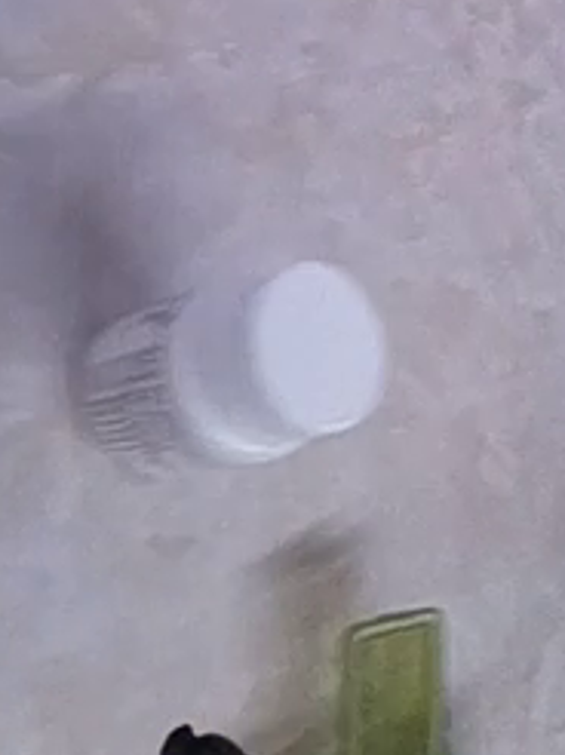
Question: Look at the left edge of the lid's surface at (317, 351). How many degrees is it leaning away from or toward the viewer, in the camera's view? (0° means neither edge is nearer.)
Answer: Toward by 39 degrees.

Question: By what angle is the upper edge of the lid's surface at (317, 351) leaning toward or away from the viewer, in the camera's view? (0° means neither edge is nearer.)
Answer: Away by 12 degrees.

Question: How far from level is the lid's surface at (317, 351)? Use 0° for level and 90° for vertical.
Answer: 1 degree.

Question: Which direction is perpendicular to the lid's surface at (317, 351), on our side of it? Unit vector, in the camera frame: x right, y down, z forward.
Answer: (0.60, -0.14, -0.79)

